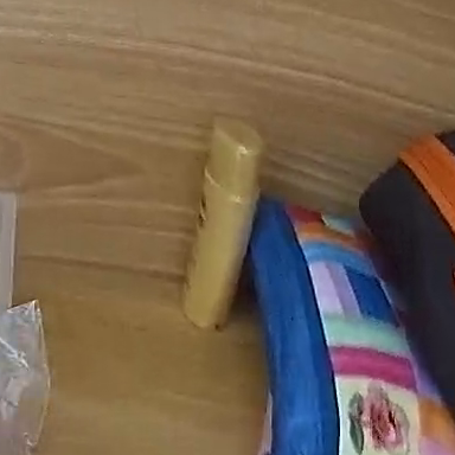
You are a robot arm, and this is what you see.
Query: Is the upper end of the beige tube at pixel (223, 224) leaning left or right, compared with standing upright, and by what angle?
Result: left by 1 degree
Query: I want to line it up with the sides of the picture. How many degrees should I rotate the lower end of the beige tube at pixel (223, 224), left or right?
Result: turn it right by 11 degrees
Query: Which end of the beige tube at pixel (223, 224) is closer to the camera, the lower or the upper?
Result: upper
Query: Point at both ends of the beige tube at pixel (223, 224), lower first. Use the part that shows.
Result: (201, 327) and (240, 121)
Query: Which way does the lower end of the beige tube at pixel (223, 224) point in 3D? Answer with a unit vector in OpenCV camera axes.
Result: (-0.21, 0.88, 0.42)
